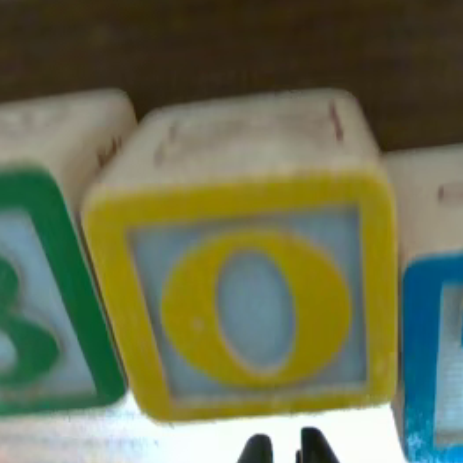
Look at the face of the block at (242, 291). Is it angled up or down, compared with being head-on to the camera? Down.
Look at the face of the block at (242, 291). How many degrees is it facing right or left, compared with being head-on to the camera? 4° left.
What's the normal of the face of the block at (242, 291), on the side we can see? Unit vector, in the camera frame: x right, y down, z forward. [-0.07, 0.43, -0.90]
